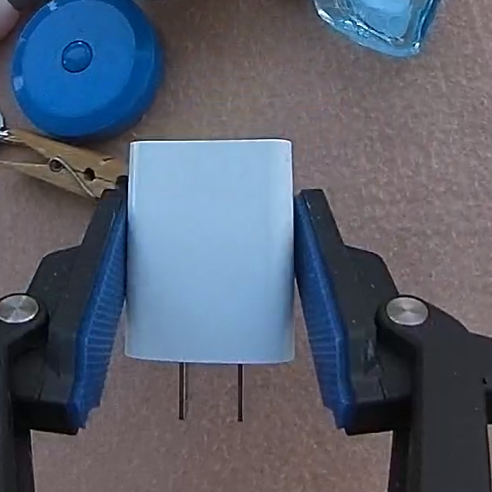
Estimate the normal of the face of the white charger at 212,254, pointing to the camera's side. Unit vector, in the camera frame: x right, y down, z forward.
x=-0.04, y=0.04, z=-1.00
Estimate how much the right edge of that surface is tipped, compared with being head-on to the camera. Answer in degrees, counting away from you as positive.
-5
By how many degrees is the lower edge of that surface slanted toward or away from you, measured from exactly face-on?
3° away.
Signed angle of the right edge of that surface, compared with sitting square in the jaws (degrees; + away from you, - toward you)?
-6
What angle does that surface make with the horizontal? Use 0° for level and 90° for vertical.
7°.
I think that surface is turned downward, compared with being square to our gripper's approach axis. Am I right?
No.
